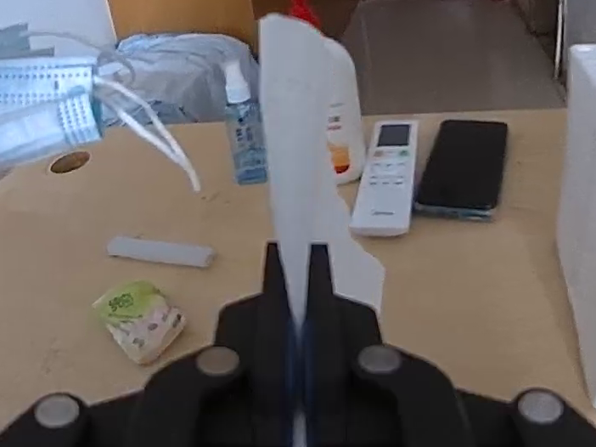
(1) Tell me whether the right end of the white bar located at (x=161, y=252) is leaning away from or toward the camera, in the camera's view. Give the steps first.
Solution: Ends: right (x=215, y=258); left (x=106, y=246)
Axis, left to right (right, down, forward): x=0.96, y=0.04, z=-0.29
Result: toward
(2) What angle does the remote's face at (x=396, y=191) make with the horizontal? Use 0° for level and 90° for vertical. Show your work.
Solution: Normal (right, down, forward): x=-0.17, y=-0.78, z=-0.60
Up: x=-0.15, y=-0.79, z=-0.59
Result: 1°
